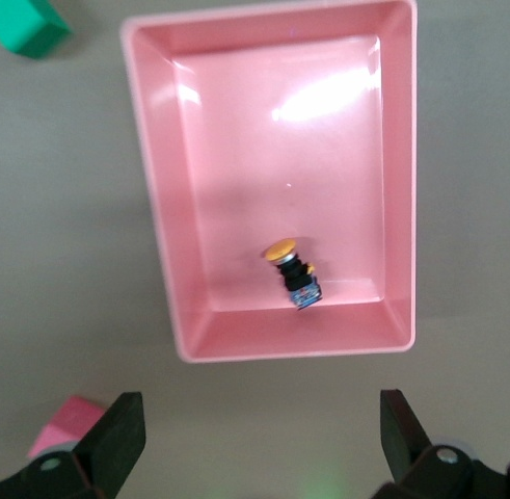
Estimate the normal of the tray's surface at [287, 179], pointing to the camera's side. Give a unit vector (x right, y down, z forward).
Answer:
[-0.14, 0.30, -0.94]
